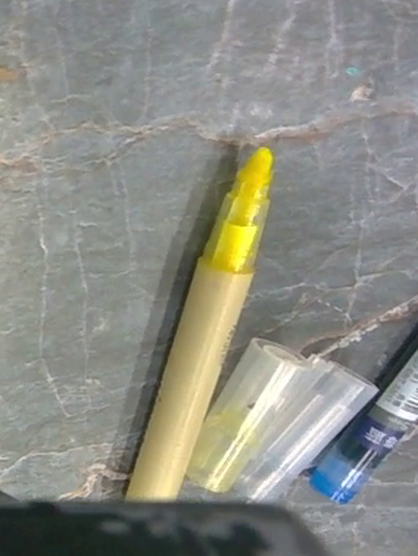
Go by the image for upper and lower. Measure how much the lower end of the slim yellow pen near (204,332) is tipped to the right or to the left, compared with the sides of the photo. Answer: Left by 18°.
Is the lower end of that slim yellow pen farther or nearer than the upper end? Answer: Farther.
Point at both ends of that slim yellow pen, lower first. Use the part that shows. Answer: (147,507) and (263,147)
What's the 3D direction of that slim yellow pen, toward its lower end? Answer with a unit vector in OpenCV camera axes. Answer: x=-0.25, y=0.93, z=0.29
